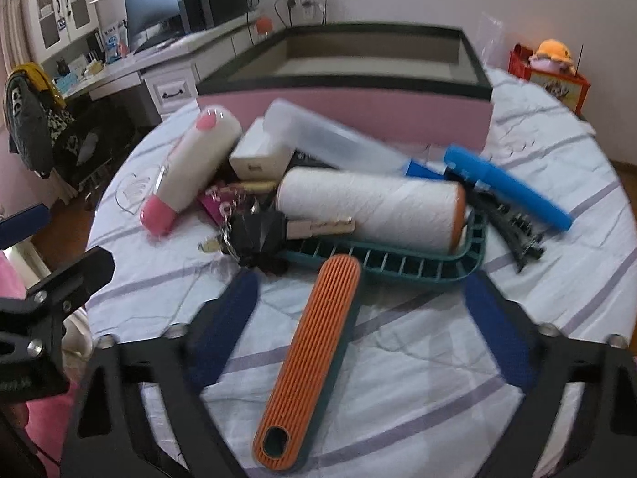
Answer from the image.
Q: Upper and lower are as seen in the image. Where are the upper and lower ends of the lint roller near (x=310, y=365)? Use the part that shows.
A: (x=349, y=255) and (x=271, y=469)
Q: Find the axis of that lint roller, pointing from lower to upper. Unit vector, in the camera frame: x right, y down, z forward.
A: [0.35, -0.75, 0.57]
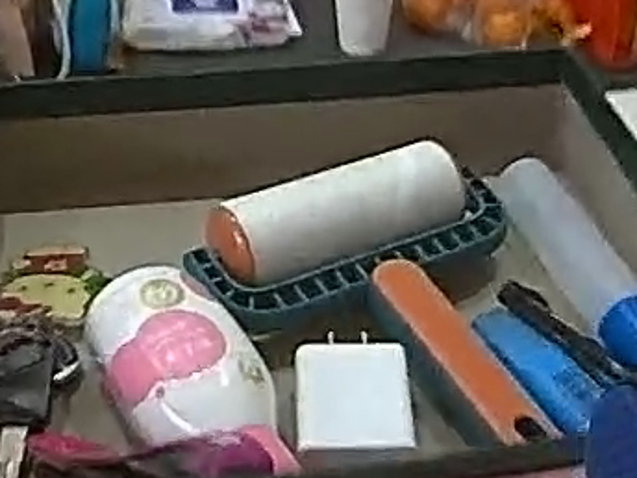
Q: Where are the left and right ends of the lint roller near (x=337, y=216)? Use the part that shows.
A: (x=211, y=258) and (x=462, y=173)
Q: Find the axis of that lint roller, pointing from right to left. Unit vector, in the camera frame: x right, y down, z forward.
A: [-0.86, 0.29, -0.41]
